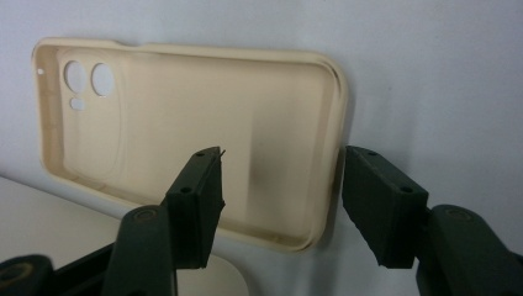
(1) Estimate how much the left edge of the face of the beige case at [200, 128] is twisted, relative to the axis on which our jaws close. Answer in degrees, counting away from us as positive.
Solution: 20
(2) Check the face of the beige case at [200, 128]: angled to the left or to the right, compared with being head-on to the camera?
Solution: left
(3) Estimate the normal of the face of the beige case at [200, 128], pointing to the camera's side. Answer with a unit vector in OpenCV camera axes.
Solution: x=-0.35, y=0.17, z=-0.92
